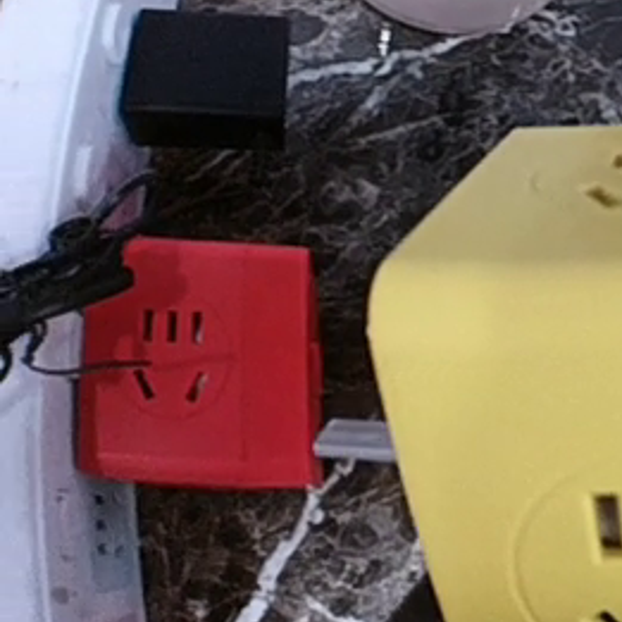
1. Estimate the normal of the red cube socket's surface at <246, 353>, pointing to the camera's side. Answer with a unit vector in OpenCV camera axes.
[-0.05, -0.24, -0.97]
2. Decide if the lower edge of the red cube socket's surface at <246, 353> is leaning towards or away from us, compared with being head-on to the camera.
towards
